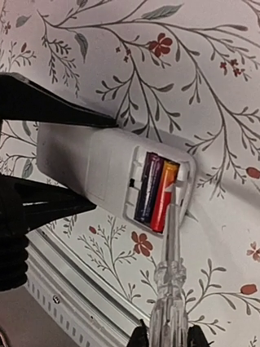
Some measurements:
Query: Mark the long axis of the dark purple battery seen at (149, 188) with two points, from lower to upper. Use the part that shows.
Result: (141, 222) and (157, 153)
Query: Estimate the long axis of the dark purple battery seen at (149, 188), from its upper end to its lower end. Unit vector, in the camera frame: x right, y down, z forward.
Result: [-0.18, 0.92, 0.36]
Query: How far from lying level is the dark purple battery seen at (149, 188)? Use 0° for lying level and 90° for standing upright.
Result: 1°
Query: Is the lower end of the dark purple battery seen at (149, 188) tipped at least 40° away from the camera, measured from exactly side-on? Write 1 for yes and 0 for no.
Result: 0
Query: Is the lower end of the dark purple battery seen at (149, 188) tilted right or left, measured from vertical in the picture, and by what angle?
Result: left by 13°
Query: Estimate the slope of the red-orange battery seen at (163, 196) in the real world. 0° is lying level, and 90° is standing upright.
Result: 0°
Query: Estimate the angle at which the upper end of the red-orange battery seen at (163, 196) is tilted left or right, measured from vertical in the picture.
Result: right by 13°
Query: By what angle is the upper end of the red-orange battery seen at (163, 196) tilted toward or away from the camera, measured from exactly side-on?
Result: toward by 23°
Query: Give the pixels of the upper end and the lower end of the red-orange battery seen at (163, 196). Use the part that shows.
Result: (171, 161) and (155, 231)
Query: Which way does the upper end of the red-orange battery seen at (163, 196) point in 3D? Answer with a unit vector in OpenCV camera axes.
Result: [0.17, -0.93, -0.33]
